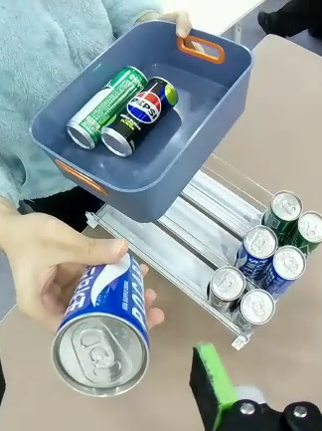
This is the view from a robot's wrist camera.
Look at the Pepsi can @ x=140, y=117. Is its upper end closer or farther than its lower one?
Farther.

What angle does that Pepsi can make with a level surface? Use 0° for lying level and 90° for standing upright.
1 deg.

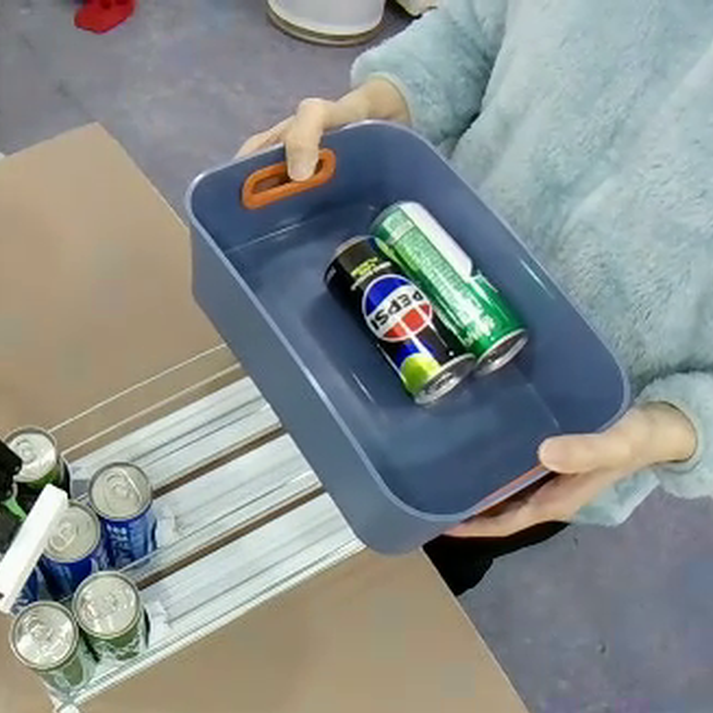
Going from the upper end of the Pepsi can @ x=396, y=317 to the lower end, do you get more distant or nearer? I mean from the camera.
Nearer.

